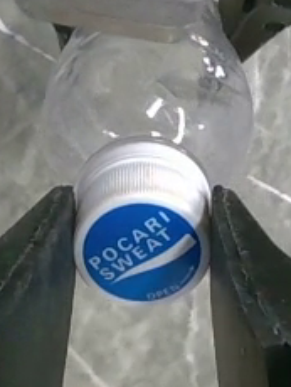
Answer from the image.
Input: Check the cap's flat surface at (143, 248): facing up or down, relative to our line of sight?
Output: down
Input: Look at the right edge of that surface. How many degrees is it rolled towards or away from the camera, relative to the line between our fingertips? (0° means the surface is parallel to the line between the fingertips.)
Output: 4 degrees away
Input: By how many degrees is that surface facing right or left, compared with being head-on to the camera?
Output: 2 degrees right
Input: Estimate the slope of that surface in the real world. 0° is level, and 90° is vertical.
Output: 25 degrees
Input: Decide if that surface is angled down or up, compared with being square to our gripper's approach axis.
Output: up
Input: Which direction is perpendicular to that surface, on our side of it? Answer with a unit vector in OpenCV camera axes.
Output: [0.03, 0.43, -0.90]
